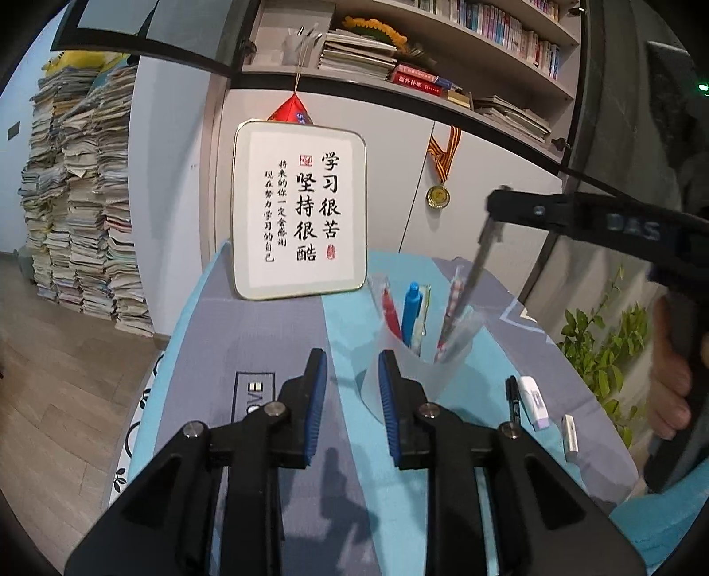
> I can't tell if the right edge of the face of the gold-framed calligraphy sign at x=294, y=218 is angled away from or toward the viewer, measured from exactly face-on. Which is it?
Away from the viewer
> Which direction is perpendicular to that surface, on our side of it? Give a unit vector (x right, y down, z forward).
(0.47, 0.15, -0.87)
